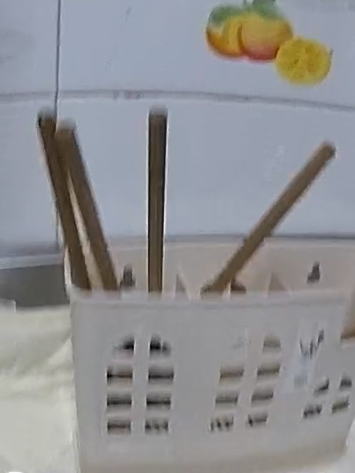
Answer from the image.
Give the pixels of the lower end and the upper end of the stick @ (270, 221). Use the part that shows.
(209, 297) and (331, 144)
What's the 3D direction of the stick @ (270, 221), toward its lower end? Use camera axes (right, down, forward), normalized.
x=-0.54, y=0.76, z=0.36
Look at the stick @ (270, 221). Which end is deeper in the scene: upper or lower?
lower
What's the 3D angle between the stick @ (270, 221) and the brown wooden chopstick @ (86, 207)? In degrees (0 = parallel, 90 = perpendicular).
43°
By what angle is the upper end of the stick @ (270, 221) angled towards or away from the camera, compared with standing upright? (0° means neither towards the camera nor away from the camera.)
away by 3°
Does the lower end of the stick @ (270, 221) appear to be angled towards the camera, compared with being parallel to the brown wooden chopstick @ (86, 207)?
yes
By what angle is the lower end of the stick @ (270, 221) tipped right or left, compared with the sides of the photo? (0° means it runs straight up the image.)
left by 39°
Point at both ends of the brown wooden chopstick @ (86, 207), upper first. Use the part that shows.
(61, 122) and (113, 292)
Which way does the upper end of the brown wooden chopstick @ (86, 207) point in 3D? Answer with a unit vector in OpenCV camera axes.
x=-0.11, y=-0.72, z=-0.69
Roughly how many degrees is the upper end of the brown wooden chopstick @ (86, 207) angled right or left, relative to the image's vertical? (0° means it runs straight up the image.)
left by 17°
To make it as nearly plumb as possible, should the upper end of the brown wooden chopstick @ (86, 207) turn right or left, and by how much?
turn it right by 14°
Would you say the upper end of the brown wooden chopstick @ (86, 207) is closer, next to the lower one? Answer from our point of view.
yes
